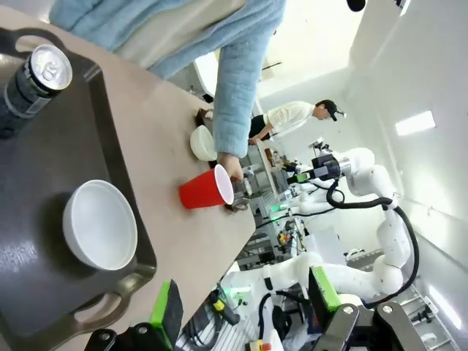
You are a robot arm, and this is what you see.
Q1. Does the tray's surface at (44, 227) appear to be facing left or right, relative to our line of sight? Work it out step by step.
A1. Normal (right, down, forward): [0.92, -0.32, -0.25]
Result: right

